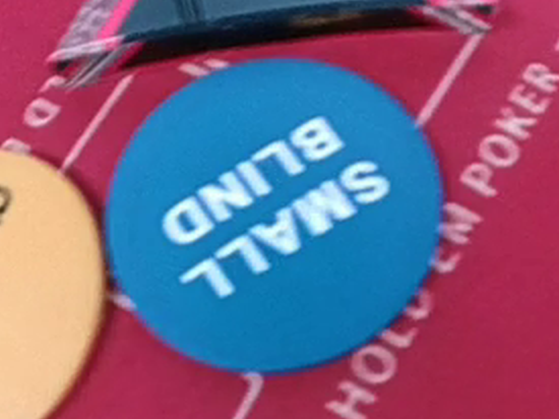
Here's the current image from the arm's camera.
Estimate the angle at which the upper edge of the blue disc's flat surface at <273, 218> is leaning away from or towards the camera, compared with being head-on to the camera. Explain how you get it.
Normal (right, down, forward): [-0.07, -0.36, -0.93]
Result: 21° away.
